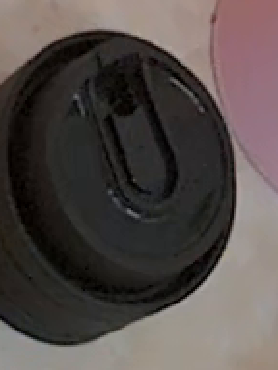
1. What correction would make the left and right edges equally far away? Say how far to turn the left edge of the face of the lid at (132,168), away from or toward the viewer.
Turn it away from the viewer by 37°
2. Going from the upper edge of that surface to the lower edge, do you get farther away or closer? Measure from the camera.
Closer
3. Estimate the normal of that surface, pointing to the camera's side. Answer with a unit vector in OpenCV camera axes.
[0.57, -0.31, -0.76]
